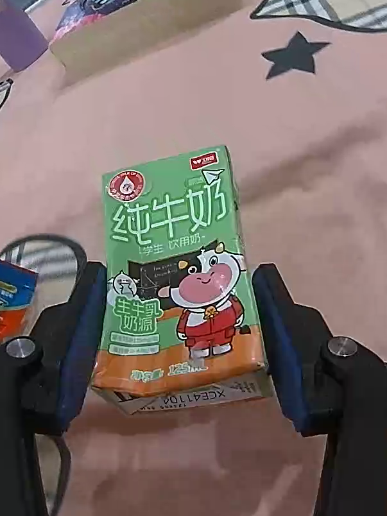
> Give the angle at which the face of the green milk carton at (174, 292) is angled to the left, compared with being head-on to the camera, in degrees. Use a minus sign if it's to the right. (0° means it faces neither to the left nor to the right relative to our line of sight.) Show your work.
Normal (right, down, forward): (-0.25, -0.45, -0.86)
Result: 18
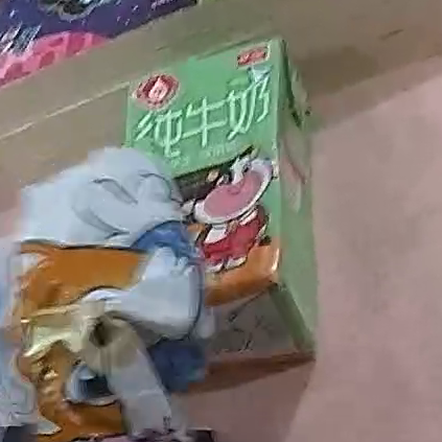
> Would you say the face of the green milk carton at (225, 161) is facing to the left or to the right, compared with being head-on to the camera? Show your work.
Normal (right, down, forward): (-0.37, -0.60, -0.71)
Result: left
